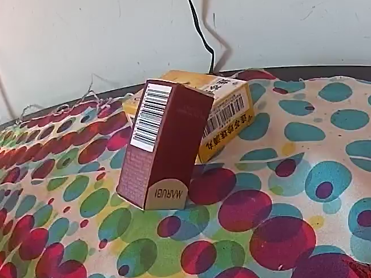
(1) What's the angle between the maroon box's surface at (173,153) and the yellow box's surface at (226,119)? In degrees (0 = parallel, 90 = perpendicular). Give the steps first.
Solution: Normal (right, down, forward): (0.57, 0.21, -0.79)
Other normal: (0.61, 0.17, -0.78)
Result: 4 degrees
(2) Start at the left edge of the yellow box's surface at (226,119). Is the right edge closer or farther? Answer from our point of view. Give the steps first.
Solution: Normal (right, down, forward): (0.61, 0.17, -0.78)
Result: farther
